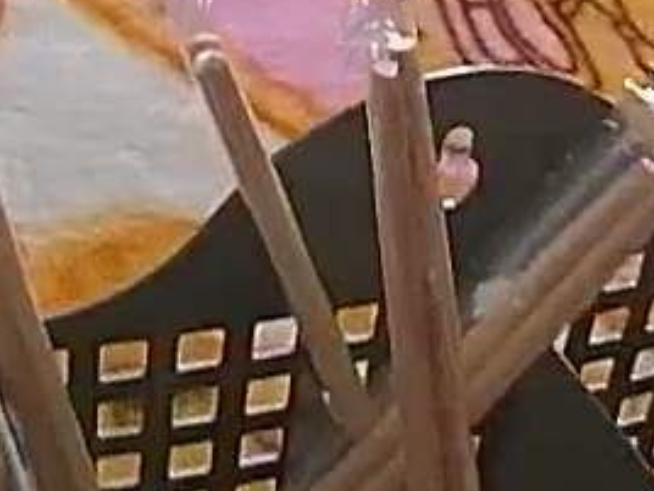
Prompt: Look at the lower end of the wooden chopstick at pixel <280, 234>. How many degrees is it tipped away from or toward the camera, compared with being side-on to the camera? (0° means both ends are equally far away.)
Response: Away from the camera by 27°.

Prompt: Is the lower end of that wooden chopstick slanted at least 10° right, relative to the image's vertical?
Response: Yes.

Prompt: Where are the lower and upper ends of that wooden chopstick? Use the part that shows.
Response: <362, 429> and <201, 37>

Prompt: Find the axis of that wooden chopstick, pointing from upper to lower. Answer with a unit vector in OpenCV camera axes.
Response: x=0.32, y=0.82, z=0.46

